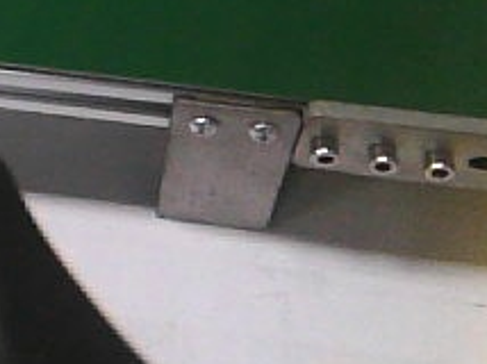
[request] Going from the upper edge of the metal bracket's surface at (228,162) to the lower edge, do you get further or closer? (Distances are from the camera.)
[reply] Further.
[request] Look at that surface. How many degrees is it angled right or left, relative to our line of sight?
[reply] Left by 5 degrees.
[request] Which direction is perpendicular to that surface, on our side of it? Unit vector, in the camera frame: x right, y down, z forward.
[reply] (-0.04, 0.87, -0.49)
